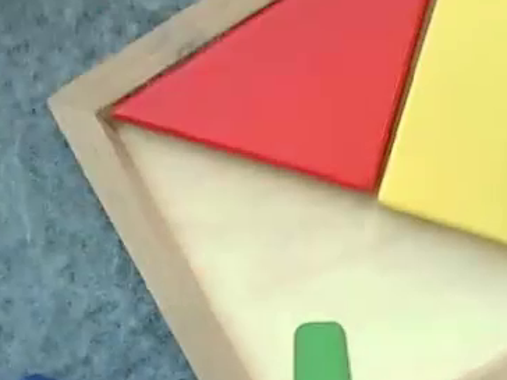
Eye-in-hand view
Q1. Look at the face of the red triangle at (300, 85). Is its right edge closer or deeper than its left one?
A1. closer

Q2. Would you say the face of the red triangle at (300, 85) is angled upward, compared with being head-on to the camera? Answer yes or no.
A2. yes

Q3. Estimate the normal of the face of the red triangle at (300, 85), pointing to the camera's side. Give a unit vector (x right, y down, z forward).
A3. x=-0.27, y=-0.10, z=-0.96

